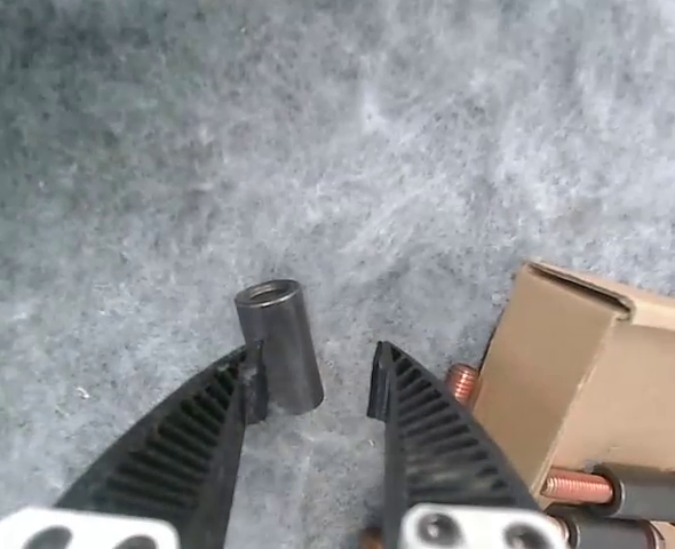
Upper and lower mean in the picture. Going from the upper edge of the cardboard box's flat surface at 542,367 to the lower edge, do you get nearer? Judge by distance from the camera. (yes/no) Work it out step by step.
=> Normal (right, down, forward): (-0.89, -0.25, -0.37)
Result: yes
